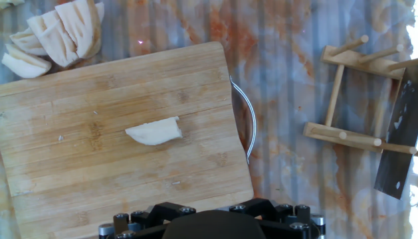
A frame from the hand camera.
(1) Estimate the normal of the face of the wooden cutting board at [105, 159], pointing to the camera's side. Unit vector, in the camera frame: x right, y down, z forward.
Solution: x=0.01, y=0.00, z=-1.00
